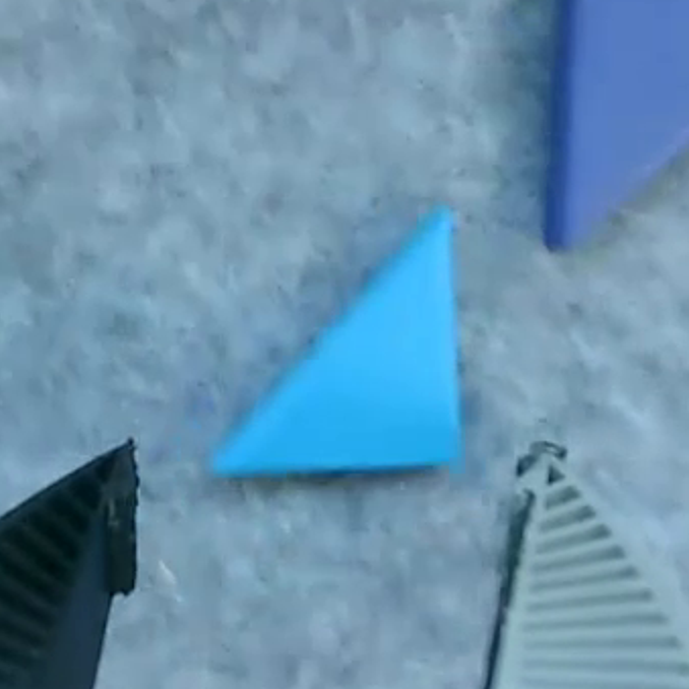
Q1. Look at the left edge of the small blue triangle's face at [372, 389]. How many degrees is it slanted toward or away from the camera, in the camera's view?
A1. 4 degrees away

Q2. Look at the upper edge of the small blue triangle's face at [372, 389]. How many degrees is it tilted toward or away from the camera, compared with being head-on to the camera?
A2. 13 degrees toward

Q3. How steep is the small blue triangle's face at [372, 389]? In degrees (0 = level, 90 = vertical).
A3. 7 degrees

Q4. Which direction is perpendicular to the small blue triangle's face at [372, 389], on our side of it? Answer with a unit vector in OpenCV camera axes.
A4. [-0.09, 0.17, -0.98]

